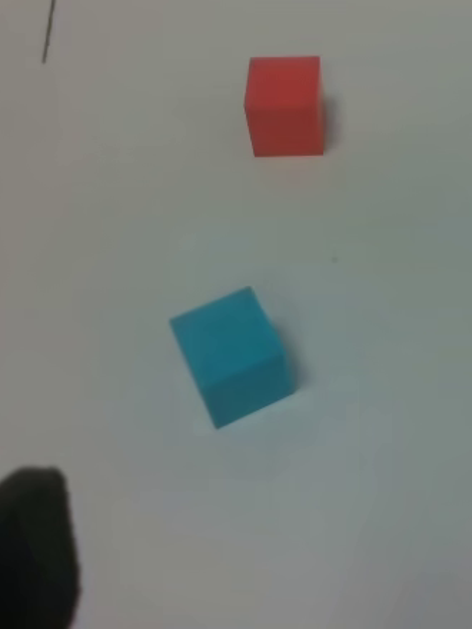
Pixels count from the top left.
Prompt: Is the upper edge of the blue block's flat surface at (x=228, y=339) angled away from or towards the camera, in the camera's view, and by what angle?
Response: 34 degrees away from the camera

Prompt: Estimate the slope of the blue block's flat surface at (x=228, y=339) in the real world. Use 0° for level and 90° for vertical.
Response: 3 degrees

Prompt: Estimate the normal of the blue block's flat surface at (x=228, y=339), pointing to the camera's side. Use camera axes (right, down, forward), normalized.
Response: [-0.09, -0.57, -0.81]

